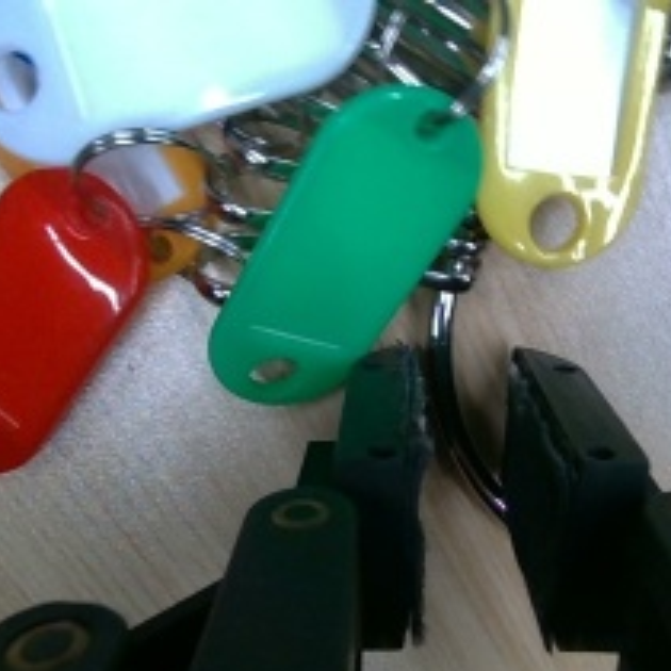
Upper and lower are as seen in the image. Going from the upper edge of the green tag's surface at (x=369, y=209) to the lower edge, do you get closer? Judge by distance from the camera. nope
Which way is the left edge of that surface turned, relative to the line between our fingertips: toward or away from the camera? toward
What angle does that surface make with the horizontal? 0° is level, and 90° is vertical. 16°
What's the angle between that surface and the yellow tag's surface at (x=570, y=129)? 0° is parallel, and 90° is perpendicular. 15°
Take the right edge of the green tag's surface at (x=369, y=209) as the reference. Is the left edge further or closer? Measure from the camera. closer
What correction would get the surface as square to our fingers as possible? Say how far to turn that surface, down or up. turn it 15° up
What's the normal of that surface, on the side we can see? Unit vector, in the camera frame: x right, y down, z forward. [0.11, 0.48, -0.87]
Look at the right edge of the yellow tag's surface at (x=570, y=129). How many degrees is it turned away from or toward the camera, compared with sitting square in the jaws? 7° away
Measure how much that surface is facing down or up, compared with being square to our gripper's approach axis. 0°
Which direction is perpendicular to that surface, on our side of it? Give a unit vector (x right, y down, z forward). [0.03, 0.25, -0.97]
